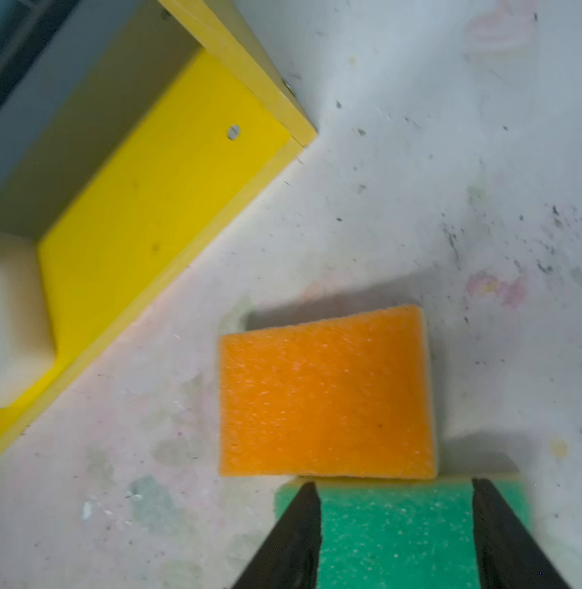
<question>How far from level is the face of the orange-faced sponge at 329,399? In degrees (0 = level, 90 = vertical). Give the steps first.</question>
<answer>Normal (right, down, forward): [-0.62, -0.15, -0.77]
Up: [-0.59, -0.15, -0.79]
Result: 2 degrees.</answer>
